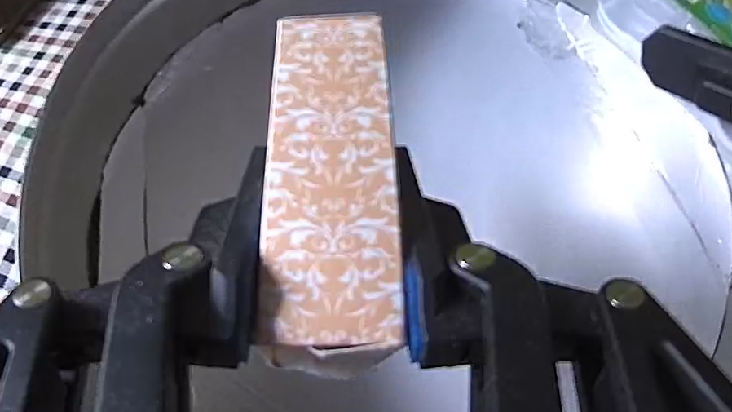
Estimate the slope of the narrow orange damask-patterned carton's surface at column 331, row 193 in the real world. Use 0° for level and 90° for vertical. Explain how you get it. Normal (right, down, forward): [0.00, -0.40, -0.92]
Up: [0.03, -0.47, -0.88]
Result: 5 degrees
